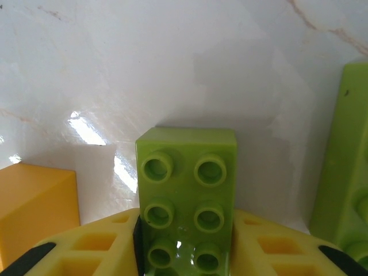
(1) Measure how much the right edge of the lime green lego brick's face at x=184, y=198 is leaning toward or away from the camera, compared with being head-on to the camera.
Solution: Toward by 8 degrees
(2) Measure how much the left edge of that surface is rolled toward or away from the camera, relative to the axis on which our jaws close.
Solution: Away by 7 degrees
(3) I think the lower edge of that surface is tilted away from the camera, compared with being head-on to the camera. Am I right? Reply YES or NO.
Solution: YES
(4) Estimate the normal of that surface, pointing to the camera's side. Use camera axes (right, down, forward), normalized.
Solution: x=-0.12, y=0.25, z=-0.96
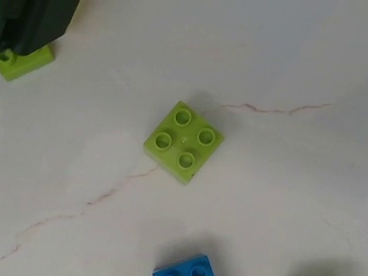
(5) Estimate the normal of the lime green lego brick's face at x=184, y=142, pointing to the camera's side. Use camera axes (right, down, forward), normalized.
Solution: x=0.04, y=-0.24, z=-0.97
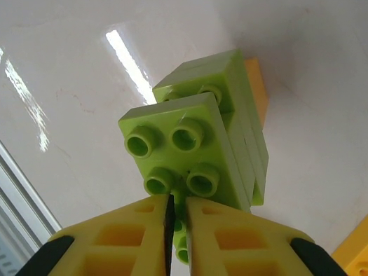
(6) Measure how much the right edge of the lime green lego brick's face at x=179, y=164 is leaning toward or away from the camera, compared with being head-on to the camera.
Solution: Toward by 17 degrees
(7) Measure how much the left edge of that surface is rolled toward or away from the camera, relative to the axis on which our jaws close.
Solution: Away by 13 degrees
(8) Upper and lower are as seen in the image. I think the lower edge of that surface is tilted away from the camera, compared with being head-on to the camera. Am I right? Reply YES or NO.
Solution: YES
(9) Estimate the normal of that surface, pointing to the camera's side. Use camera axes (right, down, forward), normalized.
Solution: x=-0.23, y=0.47, z=-0.85
